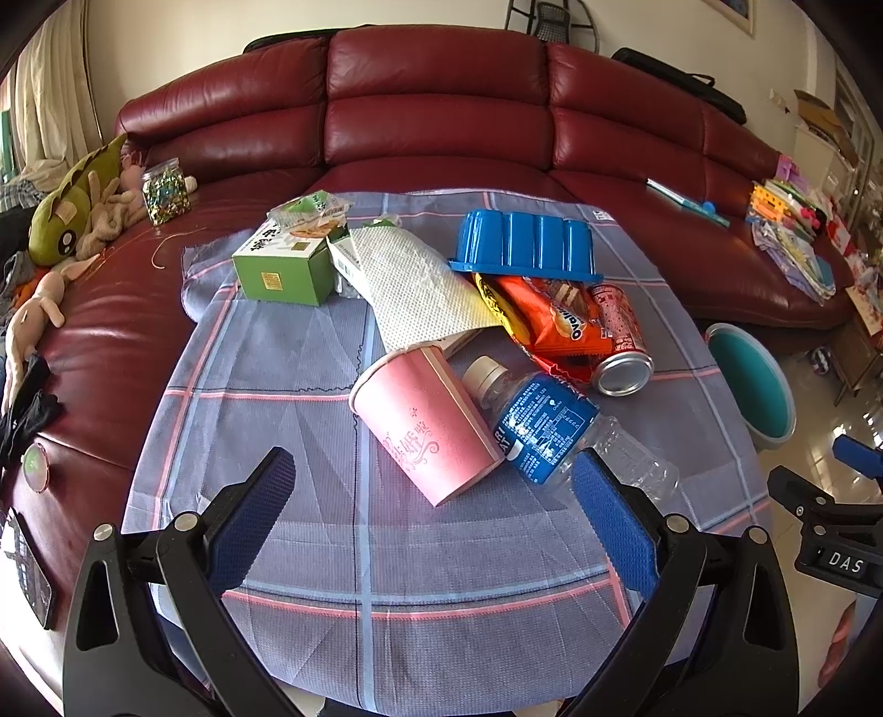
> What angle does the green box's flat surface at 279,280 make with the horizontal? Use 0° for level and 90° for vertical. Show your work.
Normal (right, down, forward): (-0.15, 0.75, -0.65)
Up: (0.04, -0.64, -0.76)
Result: 90 degrees
